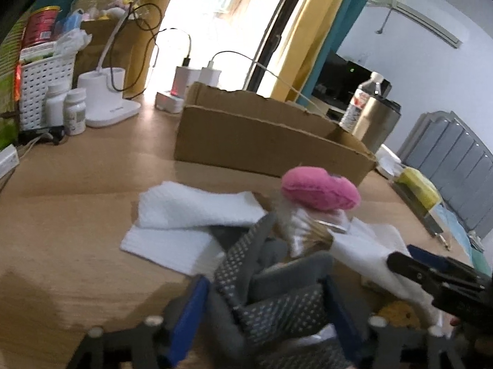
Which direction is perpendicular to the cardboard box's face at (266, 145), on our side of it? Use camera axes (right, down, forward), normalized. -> [0.07, 0.72, -0.69]
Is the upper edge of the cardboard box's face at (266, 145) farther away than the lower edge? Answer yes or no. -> no
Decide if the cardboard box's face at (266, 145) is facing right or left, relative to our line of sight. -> right
